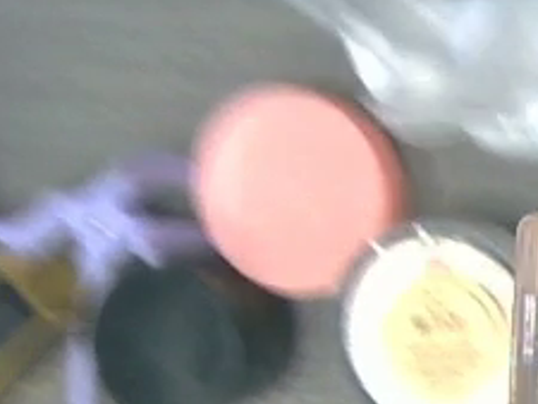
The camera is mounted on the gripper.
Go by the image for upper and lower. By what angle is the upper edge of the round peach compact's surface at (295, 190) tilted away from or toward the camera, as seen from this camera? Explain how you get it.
Normal (right, down, forward): (-0.48, 0.00, -0.88)
Result: Away by 1 deg.
